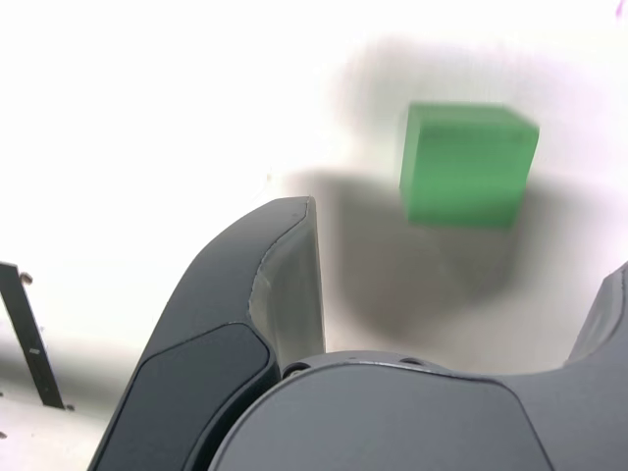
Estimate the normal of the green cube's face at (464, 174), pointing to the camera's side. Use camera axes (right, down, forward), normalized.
(-0.14, 0.46, -0.88)
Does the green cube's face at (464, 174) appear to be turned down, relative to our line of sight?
yes
